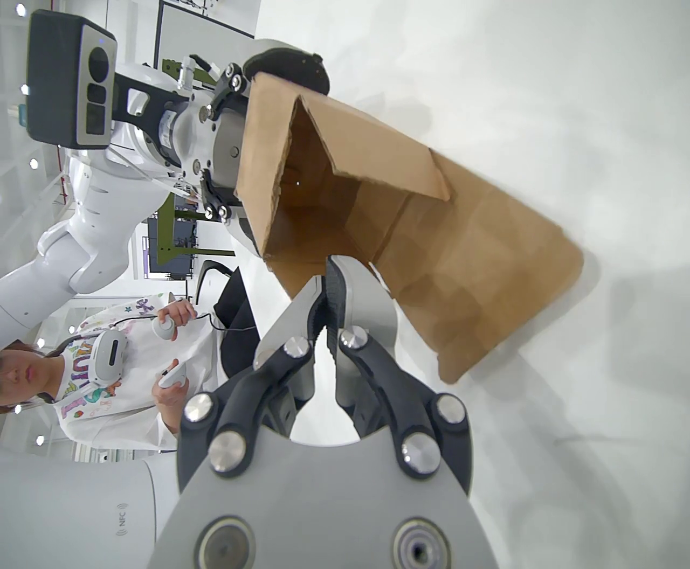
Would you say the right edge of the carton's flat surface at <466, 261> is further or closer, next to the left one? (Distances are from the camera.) closer
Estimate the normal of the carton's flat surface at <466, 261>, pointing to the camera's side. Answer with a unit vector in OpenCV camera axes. x=-0.81, y=0.03, z=-0.58
